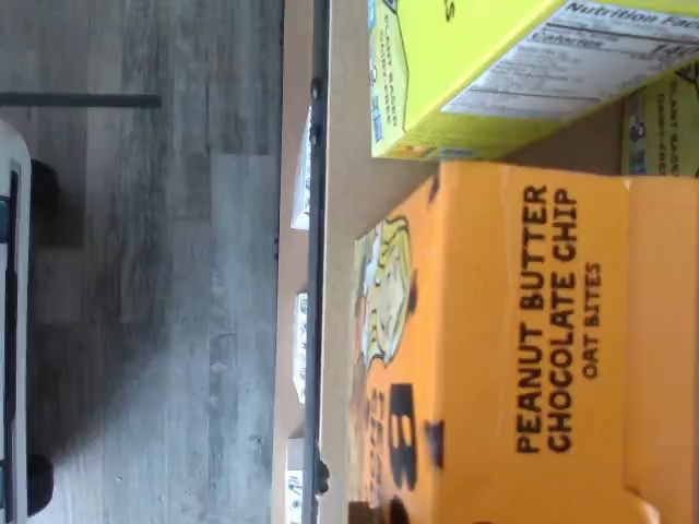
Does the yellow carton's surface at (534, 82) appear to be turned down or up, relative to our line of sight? down
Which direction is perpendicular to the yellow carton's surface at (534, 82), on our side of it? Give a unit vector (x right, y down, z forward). x=-0.03, y=1.00, z=-0.06
